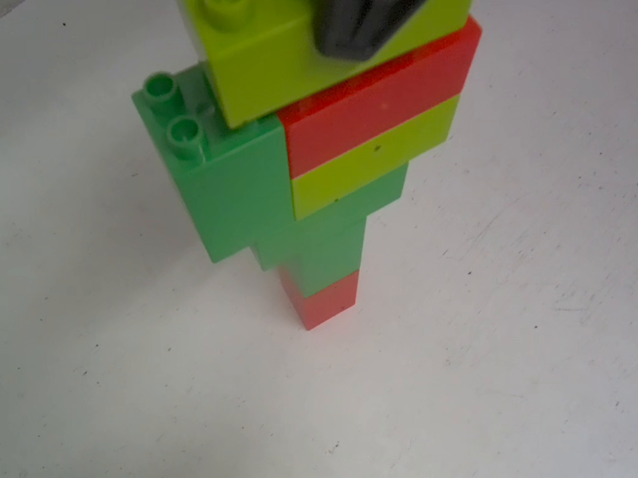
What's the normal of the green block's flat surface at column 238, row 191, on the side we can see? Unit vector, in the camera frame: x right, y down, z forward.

x=0.48, y=0.70, z=-0.53

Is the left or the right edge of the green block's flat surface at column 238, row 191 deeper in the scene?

right

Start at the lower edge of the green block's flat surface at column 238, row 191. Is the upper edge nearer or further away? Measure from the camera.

nearer

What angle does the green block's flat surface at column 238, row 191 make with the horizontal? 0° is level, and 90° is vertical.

87 degrees

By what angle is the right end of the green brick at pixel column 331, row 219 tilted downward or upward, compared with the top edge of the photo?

29 degrees up

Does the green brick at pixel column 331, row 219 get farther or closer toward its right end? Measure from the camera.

farther

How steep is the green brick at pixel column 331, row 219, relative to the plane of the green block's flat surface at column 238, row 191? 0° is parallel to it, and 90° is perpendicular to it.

1 degree

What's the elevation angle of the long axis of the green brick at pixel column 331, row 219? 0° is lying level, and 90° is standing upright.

5 degrees

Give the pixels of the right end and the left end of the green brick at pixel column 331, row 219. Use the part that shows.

column 410, row 175 and column 258, row 261

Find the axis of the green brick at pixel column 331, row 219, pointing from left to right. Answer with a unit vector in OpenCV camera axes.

x=0.88, y=-0.45, z=0.17

